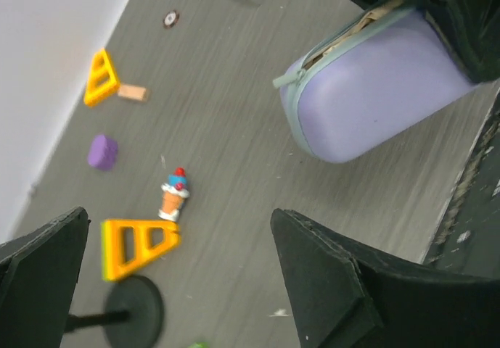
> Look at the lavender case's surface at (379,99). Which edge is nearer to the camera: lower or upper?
upper
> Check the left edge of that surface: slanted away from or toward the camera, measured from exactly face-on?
toward
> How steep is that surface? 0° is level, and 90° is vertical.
60°
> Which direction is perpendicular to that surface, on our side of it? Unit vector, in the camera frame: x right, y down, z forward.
(0.28, 0.47, -0.83)
